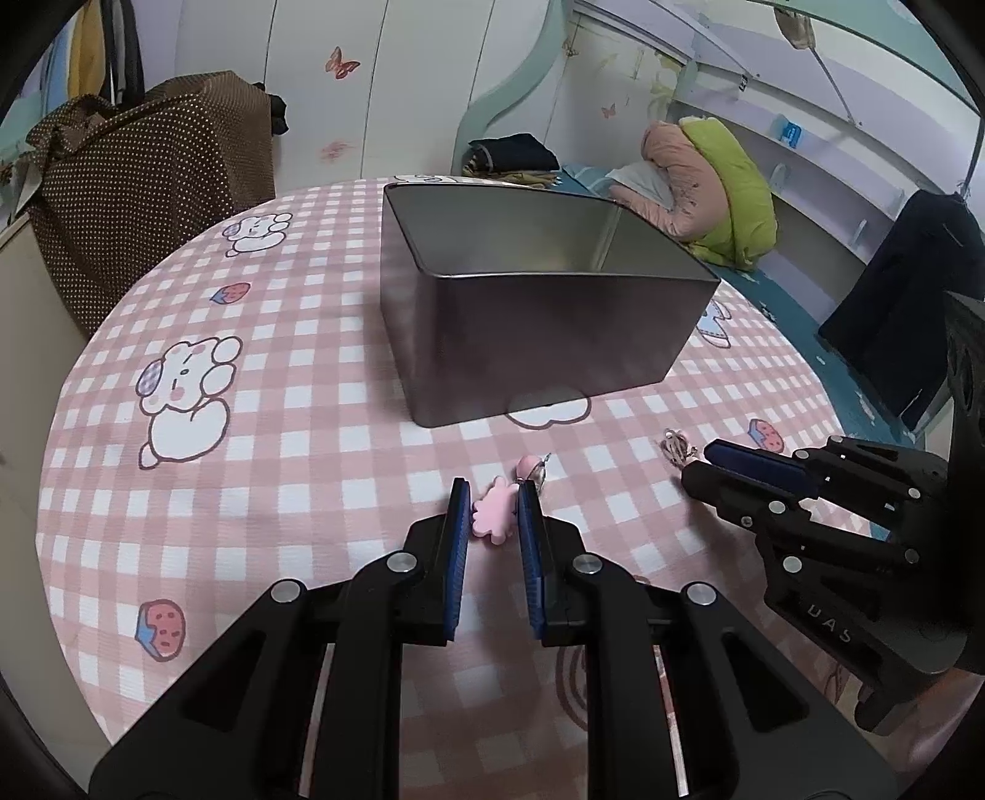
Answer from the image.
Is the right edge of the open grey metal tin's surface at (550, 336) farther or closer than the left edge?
farther

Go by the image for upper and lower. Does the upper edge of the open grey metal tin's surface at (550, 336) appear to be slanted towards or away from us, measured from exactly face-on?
towards

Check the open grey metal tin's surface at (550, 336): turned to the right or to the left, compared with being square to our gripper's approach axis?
right

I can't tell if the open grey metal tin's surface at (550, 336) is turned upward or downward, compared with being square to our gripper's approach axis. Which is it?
down

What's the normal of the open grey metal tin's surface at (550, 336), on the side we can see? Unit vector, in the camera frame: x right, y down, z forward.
x=0.35, y=0.73, z=-0.58

